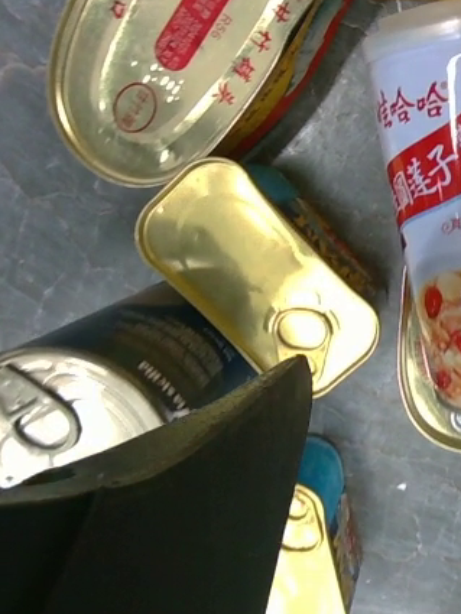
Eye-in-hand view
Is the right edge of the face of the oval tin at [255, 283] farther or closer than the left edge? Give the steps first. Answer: Normal (right, down, forward): (-0.37, 0.29, -0.88)
Result: Closer
